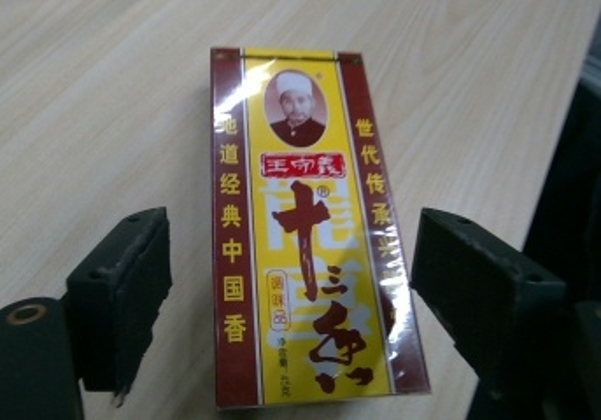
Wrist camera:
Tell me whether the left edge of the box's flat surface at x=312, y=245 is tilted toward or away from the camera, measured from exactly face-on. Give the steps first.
Normal (right, down, forward): [0.19, -0.36, -0.91]
Result: Toward the camera
